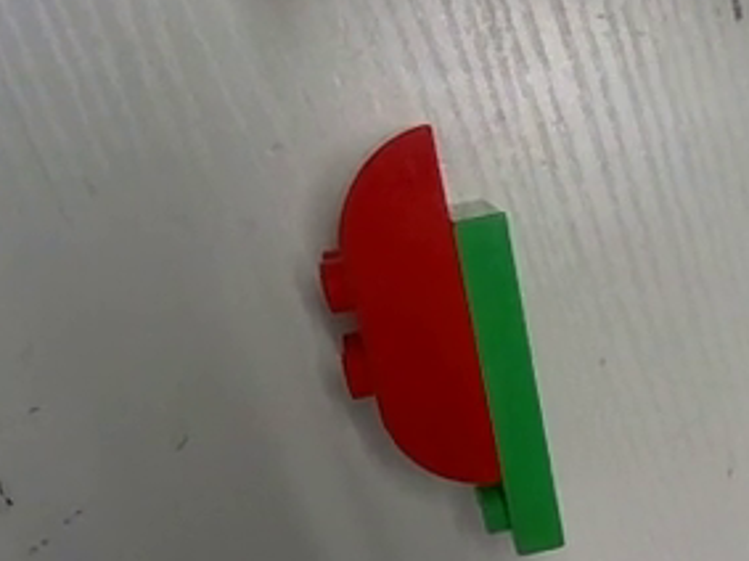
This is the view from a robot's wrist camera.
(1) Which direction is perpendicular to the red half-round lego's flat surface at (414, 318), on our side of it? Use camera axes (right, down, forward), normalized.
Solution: x=-0.03, y=0.16, z=-0.99
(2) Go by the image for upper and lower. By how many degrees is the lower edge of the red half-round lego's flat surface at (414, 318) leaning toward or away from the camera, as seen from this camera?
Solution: away from the camera by 11 degrees
